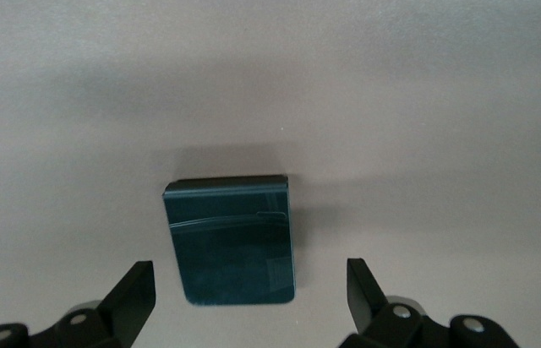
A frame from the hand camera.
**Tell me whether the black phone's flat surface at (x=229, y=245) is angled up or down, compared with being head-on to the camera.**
down

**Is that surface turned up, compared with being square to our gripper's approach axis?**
no

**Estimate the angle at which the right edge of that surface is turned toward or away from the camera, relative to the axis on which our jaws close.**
toward by 2 degrees

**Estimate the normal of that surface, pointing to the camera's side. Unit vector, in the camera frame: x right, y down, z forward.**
x=-0.03, y=0.39, z=-0.92

